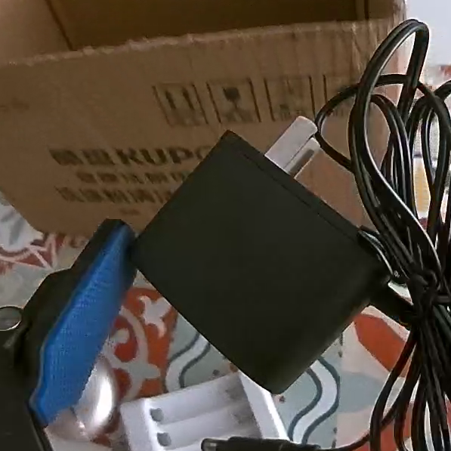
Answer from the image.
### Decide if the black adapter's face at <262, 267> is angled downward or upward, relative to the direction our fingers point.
up

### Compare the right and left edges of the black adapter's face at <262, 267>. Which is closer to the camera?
right

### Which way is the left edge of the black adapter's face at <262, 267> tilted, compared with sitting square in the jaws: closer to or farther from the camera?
farther

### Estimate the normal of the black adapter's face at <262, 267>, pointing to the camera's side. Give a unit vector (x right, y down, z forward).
[-0.35, -0.08, -0.93]

